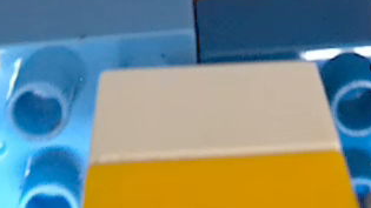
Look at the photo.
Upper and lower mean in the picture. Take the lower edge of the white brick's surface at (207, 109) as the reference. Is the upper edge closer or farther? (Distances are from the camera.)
Farther.
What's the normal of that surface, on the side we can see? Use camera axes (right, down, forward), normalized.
[-0.03, -0.81, -0.58]
